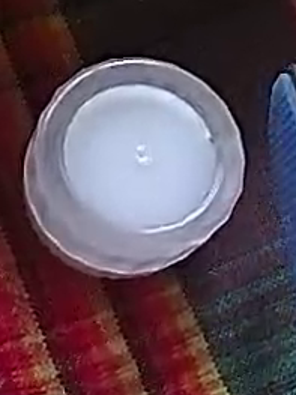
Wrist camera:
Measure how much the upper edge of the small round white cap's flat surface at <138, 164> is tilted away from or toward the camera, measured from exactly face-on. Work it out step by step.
Normal (right, down, forward): x=0.21, y=-0.22, z=-0.95
Result: away by 15°
